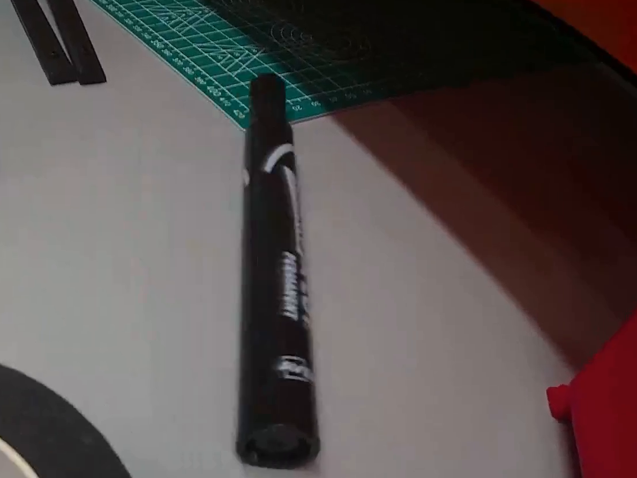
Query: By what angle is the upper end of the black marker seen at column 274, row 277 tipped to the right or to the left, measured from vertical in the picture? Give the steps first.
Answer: Ends: upper column 267, row 74; lower column 276, row 467
Result: 1 degree left.
